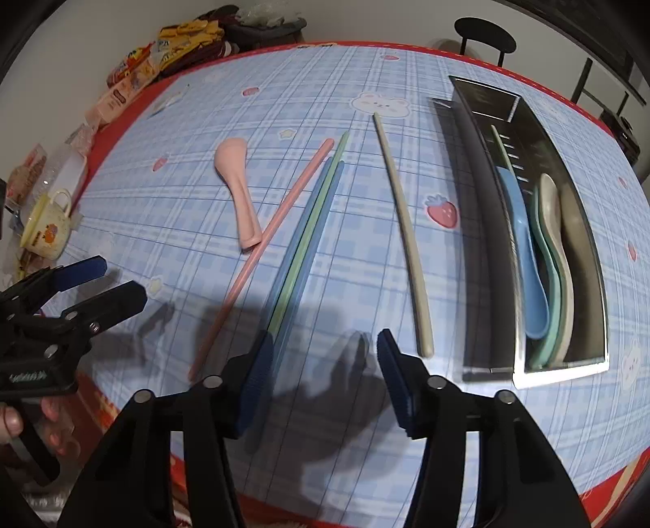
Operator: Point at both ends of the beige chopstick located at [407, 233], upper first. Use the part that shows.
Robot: [373, 113] and [426, 358]
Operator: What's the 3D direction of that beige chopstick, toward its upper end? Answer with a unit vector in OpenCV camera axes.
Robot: (-0.04, -0.92, 0.39)
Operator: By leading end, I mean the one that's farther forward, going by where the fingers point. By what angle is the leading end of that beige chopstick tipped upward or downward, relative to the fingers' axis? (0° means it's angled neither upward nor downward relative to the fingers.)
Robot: Upward by 54°.
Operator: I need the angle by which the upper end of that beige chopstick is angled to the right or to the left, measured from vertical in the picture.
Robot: To the left by 12°.
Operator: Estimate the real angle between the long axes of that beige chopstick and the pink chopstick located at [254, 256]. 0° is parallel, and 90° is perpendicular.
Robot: 30°.
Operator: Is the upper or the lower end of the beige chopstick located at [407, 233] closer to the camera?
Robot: The lower end.
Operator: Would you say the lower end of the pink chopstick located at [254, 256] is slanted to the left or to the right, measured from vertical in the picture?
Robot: To the left.
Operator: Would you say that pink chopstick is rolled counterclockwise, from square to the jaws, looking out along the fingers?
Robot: No.
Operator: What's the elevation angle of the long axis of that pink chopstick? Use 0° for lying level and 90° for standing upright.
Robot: 2°.
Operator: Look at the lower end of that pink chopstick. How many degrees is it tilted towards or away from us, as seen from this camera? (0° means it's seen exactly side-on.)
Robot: Towards us by 12°.
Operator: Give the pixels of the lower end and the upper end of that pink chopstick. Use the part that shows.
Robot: [190, 381] and [332, 139]
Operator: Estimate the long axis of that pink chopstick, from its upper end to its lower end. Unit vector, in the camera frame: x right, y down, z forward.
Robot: (-0.45, 0.86, -0.25)
